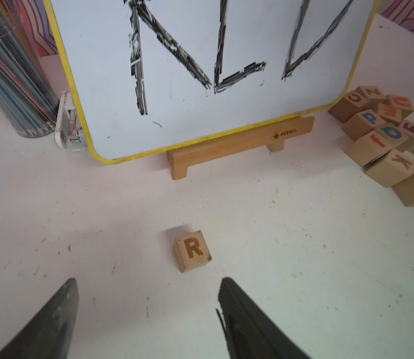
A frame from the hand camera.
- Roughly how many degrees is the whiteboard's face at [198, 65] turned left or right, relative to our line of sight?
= right by 27 deg
